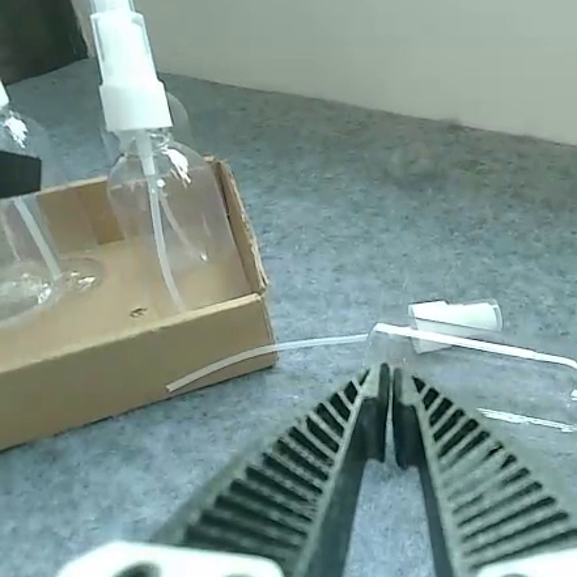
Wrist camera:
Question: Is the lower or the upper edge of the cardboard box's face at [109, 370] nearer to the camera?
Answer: Upper

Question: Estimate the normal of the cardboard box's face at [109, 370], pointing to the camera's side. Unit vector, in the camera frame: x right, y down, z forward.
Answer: (0.22, 0.59, -0.77)

